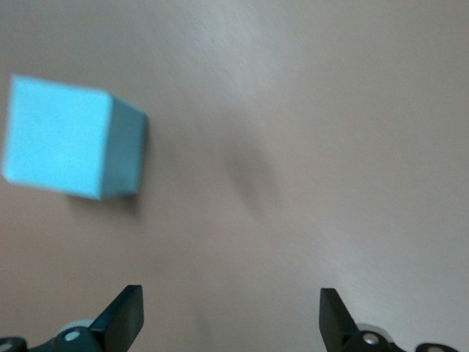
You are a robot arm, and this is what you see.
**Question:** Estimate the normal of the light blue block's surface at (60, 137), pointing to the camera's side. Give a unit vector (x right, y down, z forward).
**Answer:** [-0.01, 0.02, -1.00]

